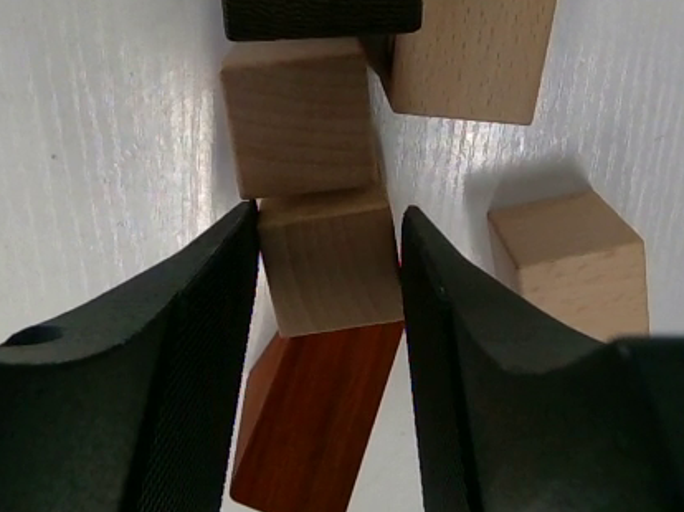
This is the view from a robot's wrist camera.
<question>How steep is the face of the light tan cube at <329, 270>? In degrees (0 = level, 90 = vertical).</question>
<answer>5°.</answer>
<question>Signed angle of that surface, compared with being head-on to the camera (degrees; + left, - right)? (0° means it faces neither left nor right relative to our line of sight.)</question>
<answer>-4</answer>
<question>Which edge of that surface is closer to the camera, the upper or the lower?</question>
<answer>The upper edge.</answer>
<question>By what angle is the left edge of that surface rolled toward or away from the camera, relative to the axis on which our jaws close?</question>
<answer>Toward the camera by 6°.</answer>
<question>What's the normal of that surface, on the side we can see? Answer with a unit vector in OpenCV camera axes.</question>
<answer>(0.08, 0.43, -0.90)</answer>
